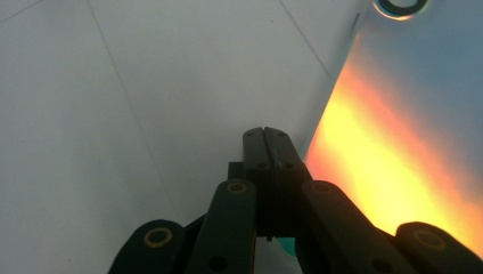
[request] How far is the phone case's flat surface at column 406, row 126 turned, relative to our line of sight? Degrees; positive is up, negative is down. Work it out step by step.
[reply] Normal (right, down, forward): [-0.12, -0.19, -0.97]
Result: 14
